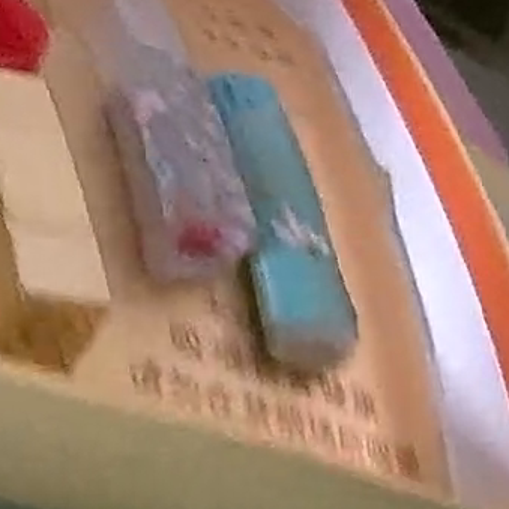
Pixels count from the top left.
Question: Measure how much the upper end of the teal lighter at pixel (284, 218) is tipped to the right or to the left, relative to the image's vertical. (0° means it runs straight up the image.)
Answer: left by 11°

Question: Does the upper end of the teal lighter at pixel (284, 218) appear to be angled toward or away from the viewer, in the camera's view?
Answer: away

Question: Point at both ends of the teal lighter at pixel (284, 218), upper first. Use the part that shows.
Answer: (249, 65) and (307, 374)

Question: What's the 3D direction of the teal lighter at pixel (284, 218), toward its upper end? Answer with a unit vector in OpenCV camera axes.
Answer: (-0.11, -0.74, 0.67)

